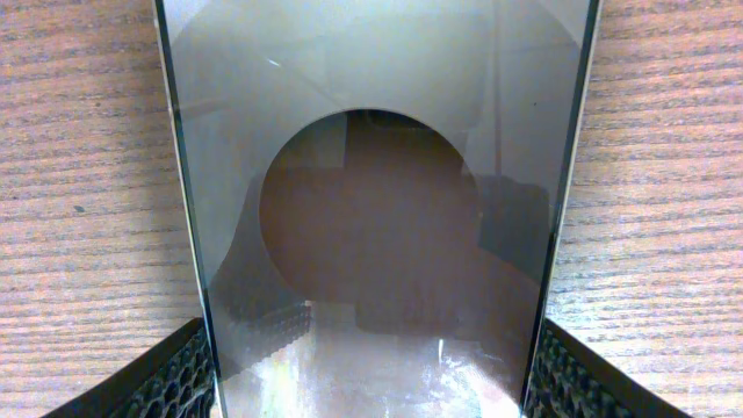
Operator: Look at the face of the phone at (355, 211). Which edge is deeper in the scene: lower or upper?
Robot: Lower
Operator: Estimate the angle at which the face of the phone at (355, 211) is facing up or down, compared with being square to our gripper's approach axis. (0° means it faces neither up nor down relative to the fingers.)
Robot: 8 degrees up
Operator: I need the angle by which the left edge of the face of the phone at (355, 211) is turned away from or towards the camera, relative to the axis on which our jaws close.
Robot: 0 degrees
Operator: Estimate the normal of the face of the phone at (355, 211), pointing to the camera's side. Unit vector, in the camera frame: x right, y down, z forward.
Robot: x=0.00, y=0.30, z=-0.95
